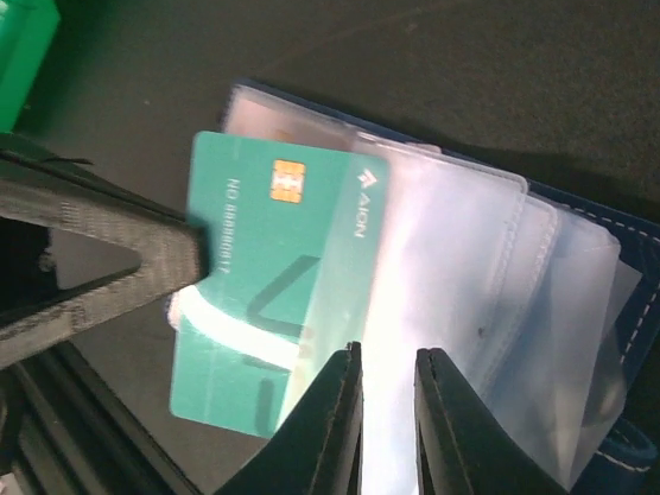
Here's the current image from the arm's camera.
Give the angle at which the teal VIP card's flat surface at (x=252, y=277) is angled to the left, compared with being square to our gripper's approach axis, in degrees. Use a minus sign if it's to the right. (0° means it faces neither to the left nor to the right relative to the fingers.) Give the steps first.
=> Normal (right, down, forward): x=-0.27, y=0.13, z=-0.95
Fingers: x=0.10, y=-0.50, z=0.86
Result: 9
